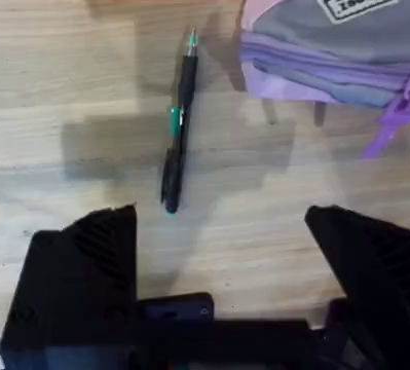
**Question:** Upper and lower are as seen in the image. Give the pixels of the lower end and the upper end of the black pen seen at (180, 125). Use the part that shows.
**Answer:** (167, 212) and (195, 29)

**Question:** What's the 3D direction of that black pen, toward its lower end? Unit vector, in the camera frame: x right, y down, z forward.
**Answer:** x=-0.17, y=0.92, z=0.36

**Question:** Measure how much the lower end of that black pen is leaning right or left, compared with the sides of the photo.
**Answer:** left by 9°

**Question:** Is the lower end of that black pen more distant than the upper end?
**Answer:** yes

